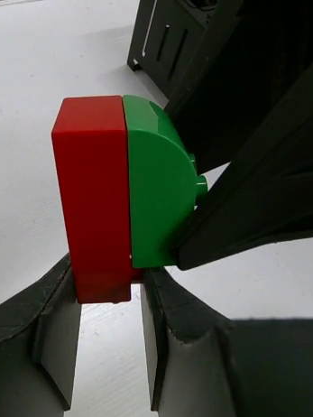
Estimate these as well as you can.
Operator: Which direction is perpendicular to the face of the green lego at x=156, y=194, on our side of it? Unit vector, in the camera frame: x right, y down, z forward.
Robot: [0.13, 0.54, -0.83]
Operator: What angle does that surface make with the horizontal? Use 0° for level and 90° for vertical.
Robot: 65°
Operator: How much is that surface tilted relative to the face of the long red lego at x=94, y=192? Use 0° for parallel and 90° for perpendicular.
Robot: 1°
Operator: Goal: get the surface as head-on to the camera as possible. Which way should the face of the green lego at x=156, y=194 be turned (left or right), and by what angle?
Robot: turn it 9° left
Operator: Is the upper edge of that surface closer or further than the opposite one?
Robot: closer
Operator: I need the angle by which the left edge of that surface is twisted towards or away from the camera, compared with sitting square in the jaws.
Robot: 3° towards
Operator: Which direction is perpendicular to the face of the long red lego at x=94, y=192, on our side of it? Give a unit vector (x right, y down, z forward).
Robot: [0.13, 0.56, -0.81]
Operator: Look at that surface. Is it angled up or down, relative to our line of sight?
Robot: down
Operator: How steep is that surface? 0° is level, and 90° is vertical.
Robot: 66°
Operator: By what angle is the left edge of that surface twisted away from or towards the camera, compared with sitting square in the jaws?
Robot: 3° towards
